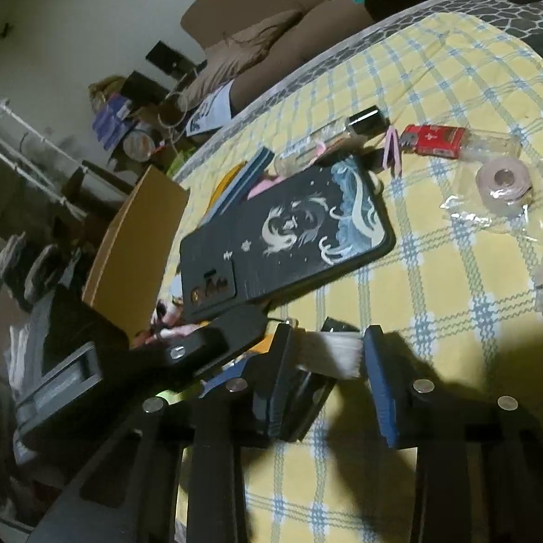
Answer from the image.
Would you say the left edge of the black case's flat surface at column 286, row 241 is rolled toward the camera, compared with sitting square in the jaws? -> nope
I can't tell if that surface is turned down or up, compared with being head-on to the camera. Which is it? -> up
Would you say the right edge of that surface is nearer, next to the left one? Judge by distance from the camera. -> yep
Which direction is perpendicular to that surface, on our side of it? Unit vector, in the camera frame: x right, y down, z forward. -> [-0.54, -0.23, -0.81]
